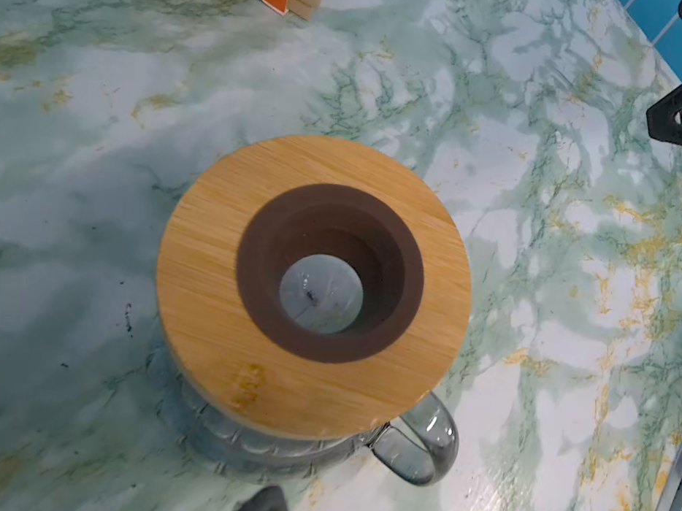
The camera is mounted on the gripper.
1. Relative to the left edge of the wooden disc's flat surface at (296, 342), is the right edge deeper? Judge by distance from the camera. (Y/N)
Y
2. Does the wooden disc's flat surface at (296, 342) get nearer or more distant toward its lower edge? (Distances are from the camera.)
nearer
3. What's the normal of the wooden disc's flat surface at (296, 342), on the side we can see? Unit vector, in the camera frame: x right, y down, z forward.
x=0.23, y=-0.37, z=-0.90
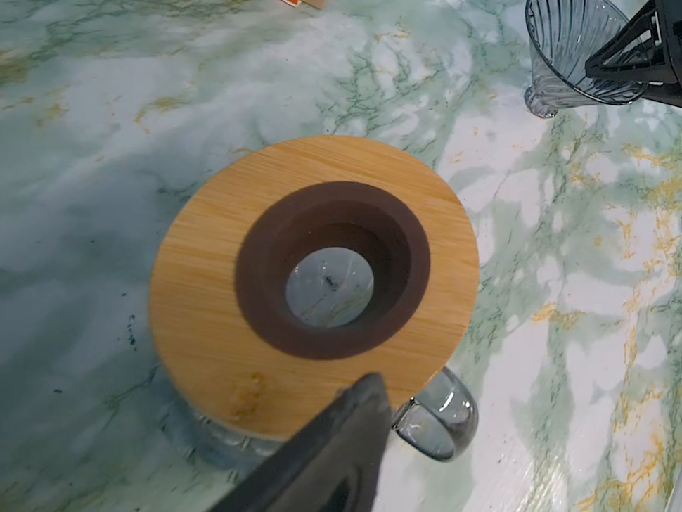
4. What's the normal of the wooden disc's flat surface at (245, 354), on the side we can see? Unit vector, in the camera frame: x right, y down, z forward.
x=0.13, y=-0.32, z=-0.94
